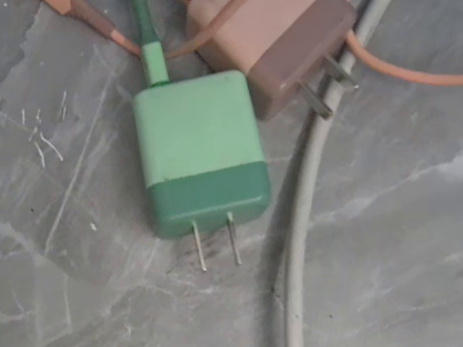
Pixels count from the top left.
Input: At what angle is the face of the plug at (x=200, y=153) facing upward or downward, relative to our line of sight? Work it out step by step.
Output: Normal (right, down, forward): (0.10, -0.30, -0.95)
Result: Upward by 19°
